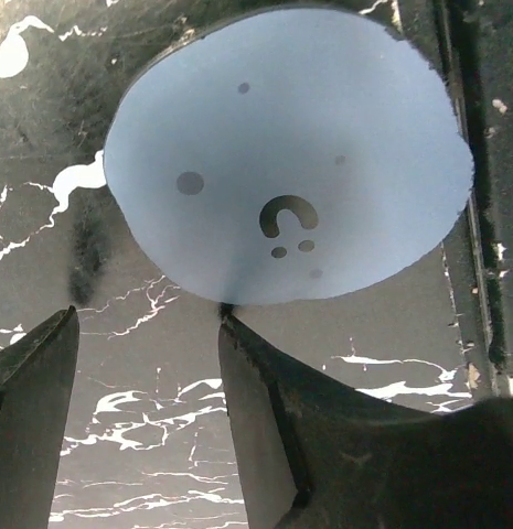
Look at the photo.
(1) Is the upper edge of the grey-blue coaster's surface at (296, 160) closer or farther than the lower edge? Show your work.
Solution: Normal (right, down, forward): (0.06, 0.69, -0.72)
Result: closer
